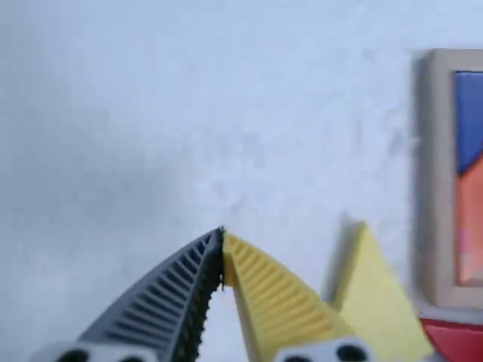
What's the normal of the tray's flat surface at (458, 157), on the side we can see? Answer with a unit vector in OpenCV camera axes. x=-0.08, y=-0.05, z=-1.00
